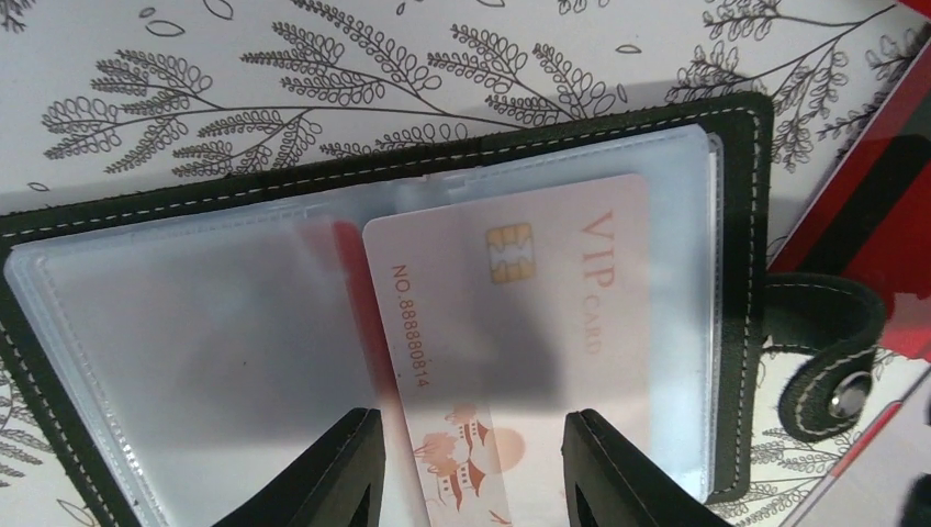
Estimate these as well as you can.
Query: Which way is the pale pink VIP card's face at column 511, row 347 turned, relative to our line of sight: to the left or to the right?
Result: right
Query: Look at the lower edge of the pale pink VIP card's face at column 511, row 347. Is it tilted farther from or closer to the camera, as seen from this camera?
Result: farther
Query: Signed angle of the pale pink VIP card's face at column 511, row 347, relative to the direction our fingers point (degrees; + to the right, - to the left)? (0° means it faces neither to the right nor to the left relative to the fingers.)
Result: 9
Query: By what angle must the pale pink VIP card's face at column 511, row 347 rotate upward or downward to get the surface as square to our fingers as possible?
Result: turn it down by 6 degrees
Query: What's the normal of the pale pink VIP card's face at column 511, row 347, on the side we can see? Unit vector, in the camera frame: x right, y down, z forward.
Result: [0.13, 0.32, -0.94]
